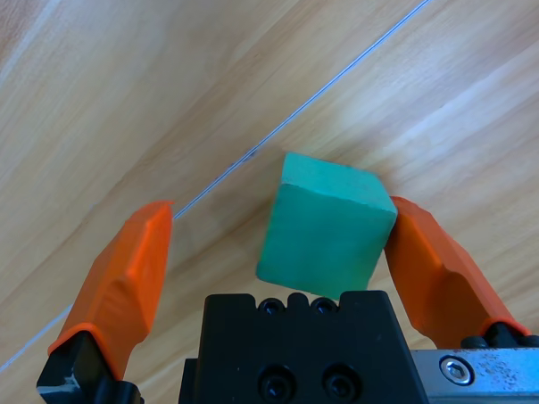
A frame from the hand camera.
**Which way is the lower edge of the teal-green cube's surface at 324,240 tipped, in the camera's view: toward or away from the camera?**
away

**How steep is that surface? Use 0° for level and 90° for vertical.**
1 deg

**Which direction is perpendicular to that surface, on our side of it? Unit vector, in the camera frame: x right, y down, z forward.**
[-0.07, 0.39, -0.92]

